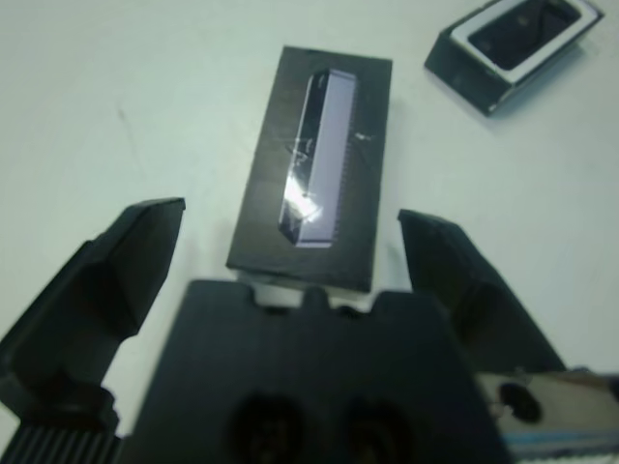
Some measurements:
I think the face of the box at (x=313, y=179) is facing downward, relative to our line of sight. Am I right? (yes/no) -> No.
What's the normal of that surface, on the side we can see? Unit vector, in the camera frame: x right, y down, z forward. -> x=0.04, y=-0.32, z=-0.95
